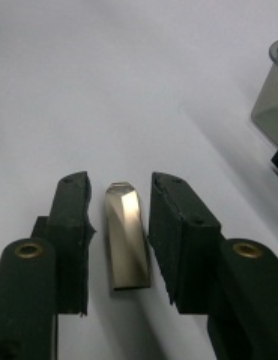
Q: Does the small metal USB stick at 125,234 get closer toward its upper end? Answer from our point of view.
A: No.
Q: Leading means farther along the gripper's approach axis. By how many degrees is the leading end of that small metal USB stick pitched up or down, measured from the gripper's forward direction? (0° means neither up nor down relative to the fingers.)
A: Up by 42°.
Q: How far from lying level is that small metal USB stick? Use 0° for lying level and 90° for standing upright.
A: 2°.
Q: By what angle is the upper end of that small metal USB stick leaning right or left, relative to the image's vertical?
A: Left by 7°.
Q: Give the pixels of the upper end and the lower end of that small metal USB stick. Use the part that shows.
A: 119,182 and 132,288
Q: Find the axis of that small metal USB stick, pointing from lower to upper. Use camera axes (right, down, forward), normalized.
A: x=-0.14, y=-0.87, z=0.48
